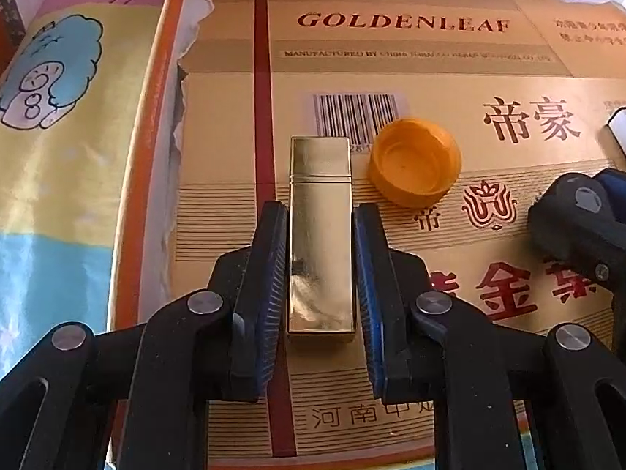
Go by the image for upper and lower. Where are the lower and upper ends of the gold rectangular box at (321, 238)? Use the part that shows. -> (322, 339) and (320, 137)
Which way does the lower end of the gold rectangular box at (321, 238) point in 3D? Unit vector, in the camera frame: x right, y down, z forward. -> x=0.00, y=0.97, z=-0.26
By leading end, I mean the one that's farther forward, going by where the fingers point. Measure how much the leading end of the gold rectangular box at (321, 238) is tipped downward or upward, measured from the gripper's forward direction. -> up by 42°
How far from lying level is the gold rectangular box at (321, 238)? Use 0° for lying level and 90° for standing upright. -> 12°
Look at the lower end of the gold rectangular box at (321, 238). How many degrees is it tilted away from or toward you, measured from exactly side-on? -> toward by 15°
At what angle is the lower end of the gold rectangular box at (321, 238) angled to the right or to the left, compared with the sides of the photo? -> right by 1°
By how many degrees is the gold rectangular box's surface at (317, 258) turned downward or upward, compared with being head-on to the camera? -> up by 12°
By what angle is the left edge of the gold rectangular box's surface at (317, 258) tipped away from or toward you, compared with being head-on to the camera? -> away by 2°
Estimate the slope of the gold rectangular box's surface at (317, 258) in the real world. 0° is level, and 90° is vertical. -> 13°
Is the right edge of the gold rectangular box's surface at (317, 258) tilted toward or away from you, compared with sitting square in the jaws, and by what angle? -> toward by 2°
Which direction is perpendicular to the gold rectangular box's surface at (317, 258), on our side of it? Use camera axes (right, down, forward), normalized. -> x=-0.04, y=-0.25, z=-0.97
